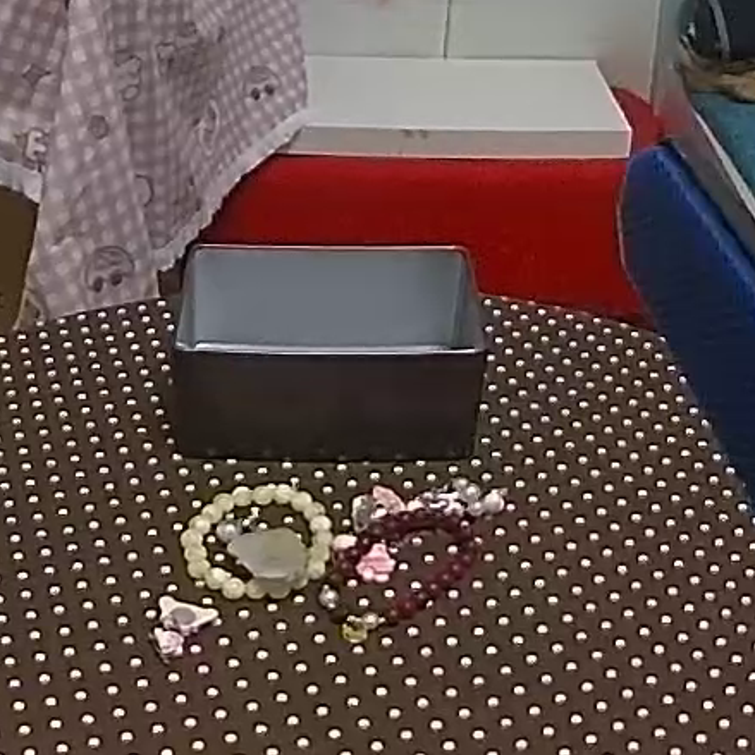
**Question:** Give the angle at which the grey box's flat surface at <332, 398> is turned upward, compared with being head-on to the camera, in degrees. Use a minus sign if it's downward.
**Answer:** -40

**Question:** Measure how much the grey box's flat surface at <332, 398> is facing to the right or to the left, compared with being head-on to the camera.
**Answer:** right by 1°

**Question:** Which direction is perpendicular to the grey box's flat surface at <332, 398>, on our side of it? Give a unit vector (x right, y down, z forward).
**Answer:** (0.05, 0.62, -0.78)

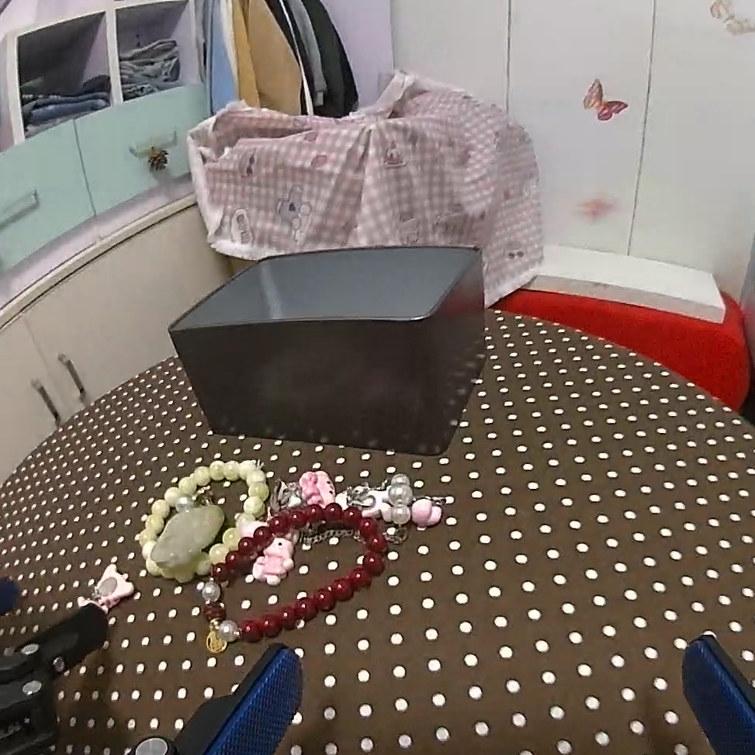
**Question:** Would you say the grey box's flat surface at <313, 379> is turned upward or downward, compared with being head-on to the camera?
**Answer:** down

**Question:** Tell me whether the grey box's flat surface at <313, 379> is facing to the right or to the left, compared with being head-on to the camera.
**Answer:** left

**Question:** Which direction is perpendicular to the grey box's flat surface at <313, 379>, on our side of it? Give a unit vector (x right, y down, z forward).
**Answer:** (-0.37, 0.55, -0.75)

